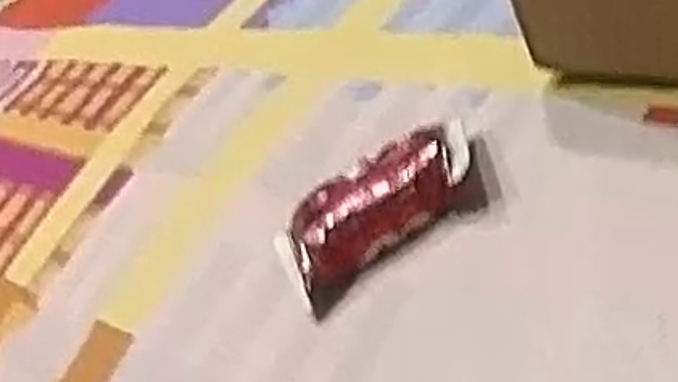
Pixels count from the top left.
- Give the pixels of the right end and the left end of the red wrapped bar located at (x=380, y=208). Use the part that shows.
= (x=474, y=141) and (x=288, y=277)
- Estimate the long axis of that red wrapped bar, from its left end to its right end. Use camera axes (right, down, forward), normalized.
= [0.83, -0.56, -0.06]
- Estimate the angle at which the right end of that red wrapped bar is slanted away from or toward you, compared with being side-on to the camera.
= 2 deg toward me.
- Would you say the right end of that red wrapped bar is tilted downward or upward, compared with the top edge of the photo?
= Upward.
